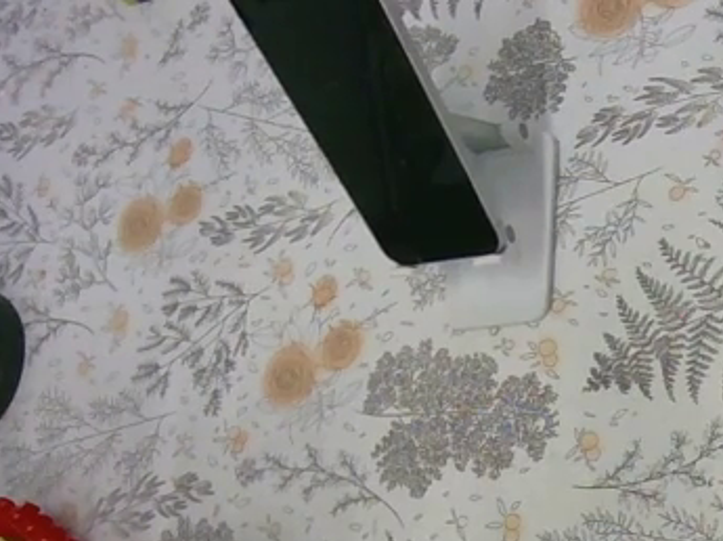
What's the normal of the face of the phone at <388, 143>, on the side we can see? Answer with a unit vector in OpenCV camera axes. (-0.48, 0.58, -0.65)
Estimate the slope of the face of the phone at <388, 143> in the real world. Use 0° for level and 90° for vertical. 56°
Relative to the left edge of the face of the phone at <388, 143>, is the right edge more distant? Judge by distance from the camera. No
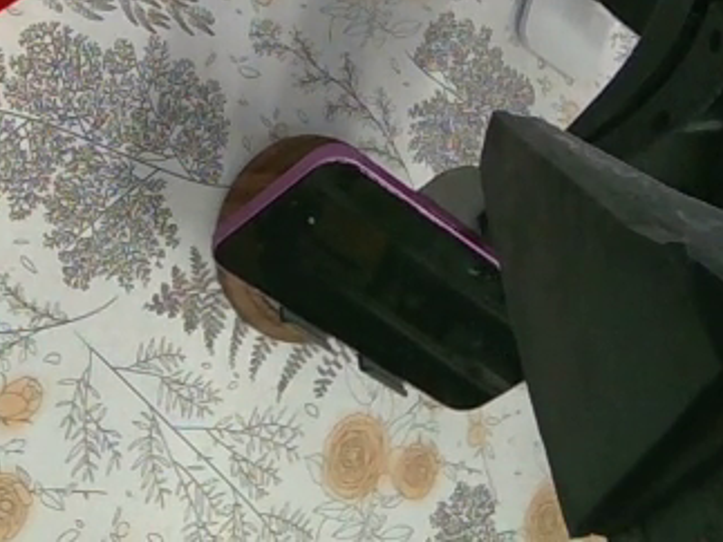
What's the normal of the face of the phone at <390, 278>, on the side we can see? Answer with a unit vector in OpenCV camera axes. (0.16, 0.54, -0.83)
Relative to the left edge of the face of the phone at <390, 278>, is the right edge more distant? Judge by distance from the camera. Yes
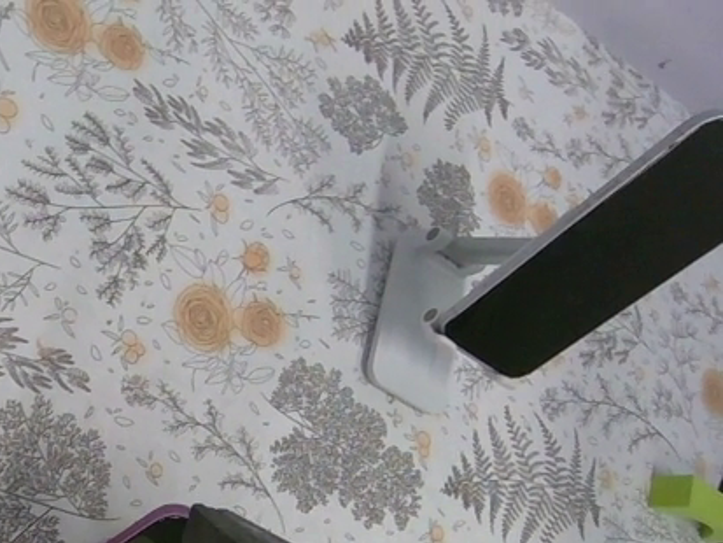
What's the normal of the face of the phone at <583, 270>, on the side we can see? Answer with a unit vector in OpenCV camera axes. (0.25, 0.53, -0.81)
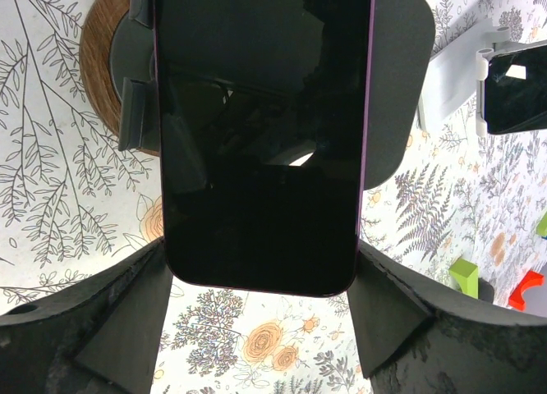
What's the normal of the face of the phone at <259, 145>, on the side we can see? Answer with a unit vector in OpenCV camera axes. (-0.07, 0.33, -0.94)
